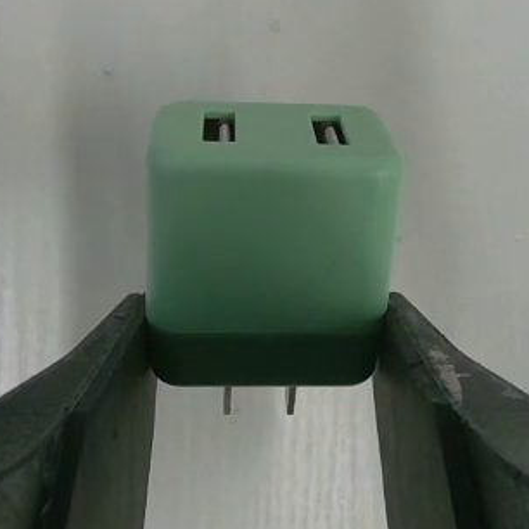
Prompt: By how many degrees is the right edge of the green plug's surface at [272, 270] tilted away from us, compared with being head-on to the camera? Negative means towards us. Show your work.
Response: Normal (right, down, forward): (0.05, 0.50, -0.87)
Result: 4

